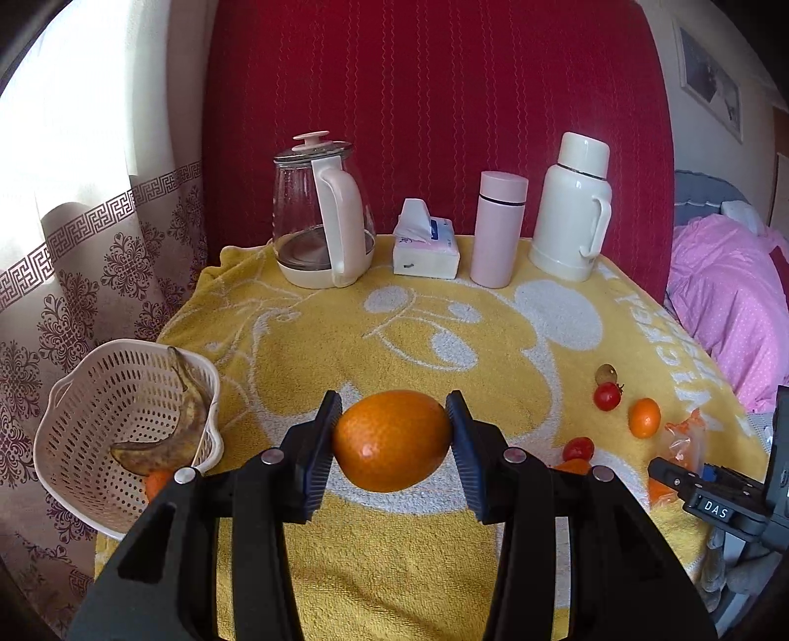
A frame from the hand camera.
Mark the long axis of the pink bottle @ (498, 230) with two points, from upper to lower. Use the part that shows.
(506, 172) and (489, 288)
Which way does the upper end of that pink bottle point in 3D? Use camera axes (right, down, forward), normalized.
[-0.01, -0.79, -0.61]
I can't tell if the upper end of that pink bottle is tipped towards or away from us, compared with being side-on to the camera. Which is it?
towards
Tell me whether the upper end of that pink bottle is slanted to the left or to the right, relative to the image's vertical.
right
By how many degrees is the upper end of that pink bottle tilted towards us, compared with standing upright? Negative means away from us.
-1
